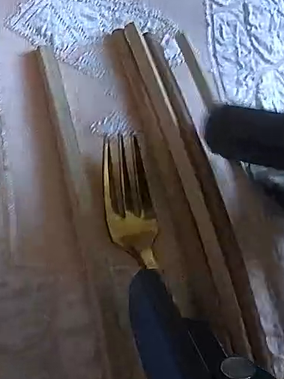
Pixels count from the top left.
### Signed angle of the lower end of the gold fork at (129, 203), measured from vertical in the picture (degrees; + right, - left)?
11

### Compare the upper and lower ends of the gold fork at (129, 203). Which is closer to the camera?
Lower

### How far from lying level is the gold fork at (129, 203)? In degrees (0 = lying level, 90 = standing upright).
3 degrees

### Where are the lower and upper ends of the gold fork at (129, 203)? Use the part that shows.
(142, 272) and (115, 135)

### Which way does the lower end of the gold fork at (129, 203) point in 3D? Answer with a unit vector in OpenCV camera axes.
(0.20, 0.92, -0.33)

